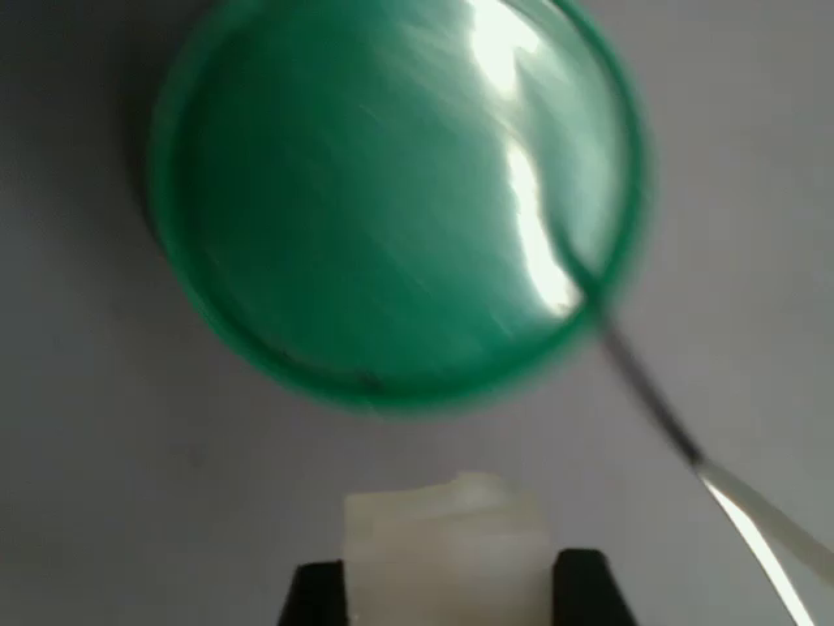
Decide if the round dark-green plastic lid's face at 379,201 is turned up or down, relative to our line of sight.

Down.

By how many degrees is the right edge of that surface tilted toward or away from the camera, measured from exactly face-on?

0 degrees.

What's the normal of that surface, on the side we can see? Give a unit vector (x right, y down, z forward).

x=0.04, y=0.46, z=-0.89

